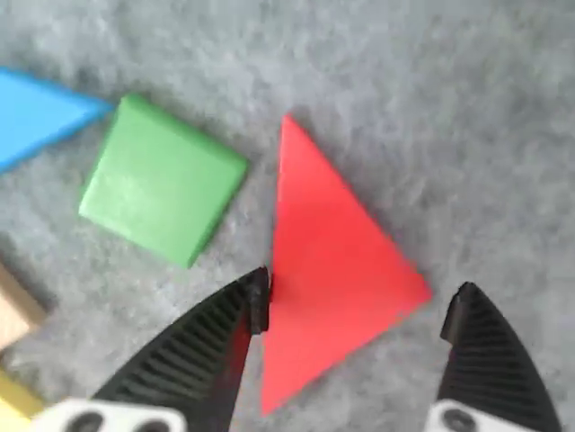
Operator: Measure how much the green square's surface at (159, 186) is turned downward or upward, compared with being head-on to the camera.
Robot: Down by 16 degrees
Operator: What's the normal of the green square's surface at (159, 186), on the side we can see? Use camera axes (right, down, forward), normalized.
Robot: [0.00, 0.32, -0.95]
